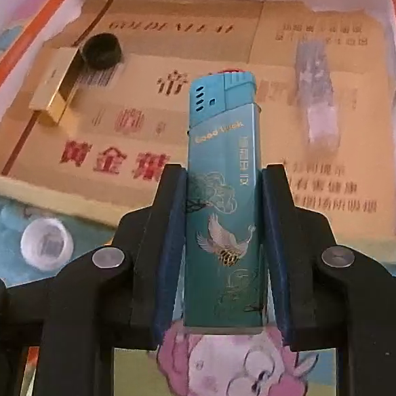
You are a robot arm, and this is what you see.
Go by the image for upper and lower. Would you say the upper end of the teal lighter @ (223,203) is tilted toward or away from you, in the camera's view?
away
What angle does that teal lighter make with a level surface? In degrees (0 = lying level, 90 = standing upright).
13 degrees
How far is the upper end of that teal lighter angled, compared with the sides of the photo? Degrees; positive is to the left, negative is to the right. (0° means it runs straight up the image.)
-1
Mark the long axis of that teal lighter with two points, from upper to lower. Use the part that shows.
(225,71) and (221,333)
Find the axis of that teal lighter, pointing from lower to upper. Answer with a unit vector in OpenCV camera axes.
(0.04, -0.96, 0.27)
